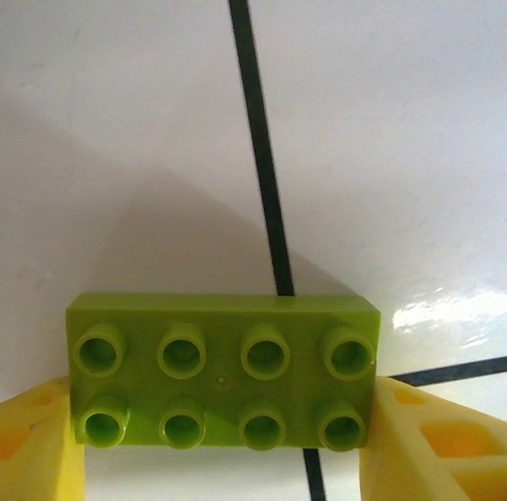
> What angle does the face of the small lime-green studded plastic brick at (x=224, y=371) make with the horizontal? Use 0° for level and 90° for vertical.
4 deg.
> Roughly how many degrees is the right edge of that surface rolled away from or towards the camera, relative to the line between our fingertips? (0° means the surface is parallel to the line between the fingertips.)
0 deg.
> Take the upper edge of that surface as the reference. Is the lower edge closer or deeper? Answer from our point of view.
Deeper.
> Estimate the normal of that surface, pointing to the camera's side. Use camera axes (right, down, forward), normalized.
[0.09, 0.14, -0.99]
